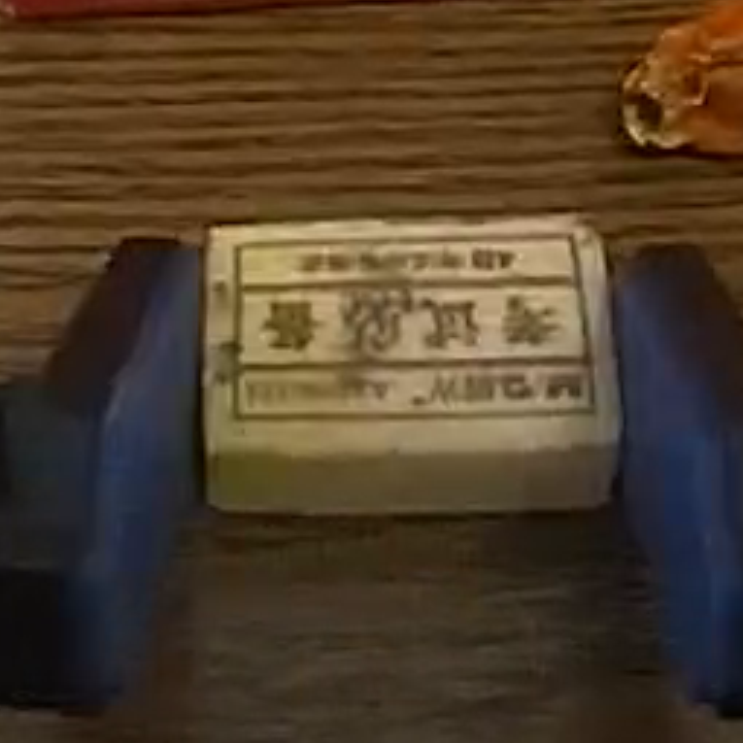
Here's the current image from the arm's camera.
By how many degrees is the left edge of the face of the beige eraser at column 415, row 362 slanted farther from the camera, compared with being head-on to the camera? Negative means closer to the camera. 3
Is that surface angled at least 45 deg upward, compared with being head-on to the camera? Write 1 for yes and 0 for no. 0
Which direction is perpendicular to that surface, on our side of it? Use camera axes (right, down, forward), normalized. (-0.07, -0.48, -0.87)
